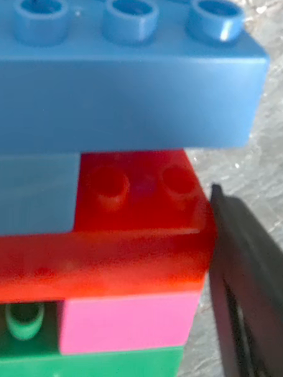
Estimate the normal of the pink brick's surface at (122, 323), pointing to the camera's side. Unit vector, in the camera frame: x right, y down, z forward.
x=0.28, y=0.67, z=-0.69
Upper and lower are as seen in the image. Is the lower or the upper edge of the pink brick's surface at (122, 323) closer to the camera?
the upper edge
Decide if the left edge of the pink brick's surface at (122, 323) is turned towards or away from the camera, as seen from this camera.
towards the camera
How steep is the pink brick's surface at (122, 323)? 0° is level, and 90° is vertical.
5°
